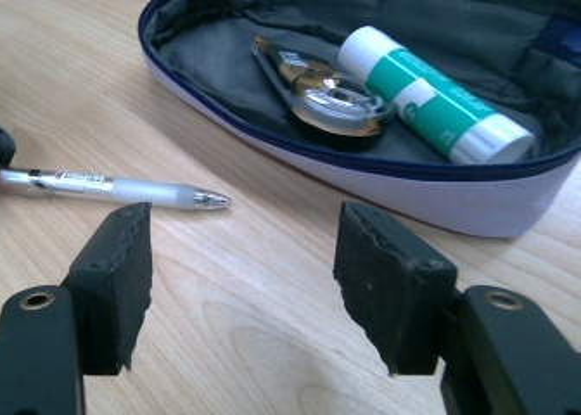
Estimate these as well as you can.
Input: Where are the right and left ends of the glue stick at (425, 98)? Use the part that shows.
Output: (510, 165) and (348, 38)
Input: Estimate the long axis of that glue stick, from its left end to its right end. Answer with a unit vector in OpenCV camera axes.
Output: (0.49, 0.72, -0.49)
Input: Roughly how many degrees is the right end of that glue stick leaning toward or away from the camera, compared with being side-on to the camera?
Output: 30° toward the camera
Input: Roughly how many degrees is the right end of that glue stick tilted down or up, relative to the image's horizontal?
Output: 38° down
